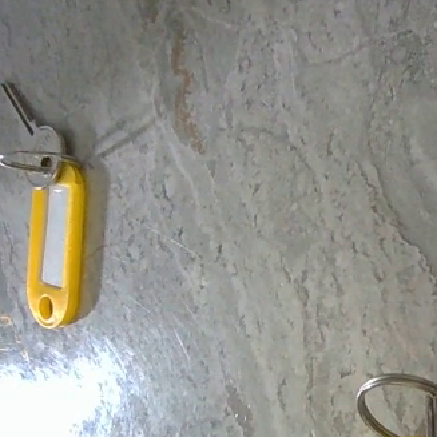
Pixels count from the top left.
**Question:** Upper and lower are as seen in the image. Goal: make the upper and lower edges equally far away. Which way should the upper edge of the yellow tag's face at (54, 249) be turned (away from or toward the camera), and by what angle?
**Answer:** turn it 1 degree toward the camera

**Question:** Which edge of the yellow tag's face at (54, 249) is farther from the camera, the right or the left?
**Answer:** left

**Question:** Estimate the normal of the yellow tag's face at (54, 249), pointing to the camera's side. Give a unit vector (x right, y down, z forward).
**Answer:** [-0.74, -0.05, -0.67]

